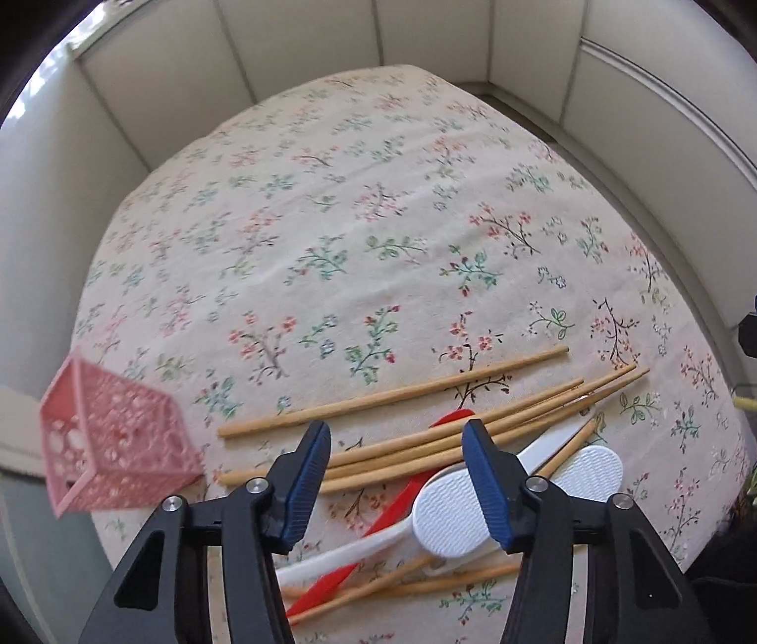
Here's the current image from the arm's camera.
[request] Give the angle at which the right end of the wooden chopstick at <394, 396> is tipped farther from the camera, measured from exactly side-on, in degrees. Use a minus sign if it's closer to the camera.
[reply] -4
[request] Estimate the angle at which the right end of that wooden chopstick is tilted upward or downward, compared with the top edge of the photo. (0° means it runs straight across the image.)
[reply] upward by 14 deg
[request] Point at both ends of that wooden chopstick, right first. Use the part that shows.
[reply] <568, 348> and <217, 432>
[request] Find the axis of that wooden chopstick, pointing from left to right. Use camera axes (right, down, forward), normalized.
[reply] [0.97, -0.24, -0.04]
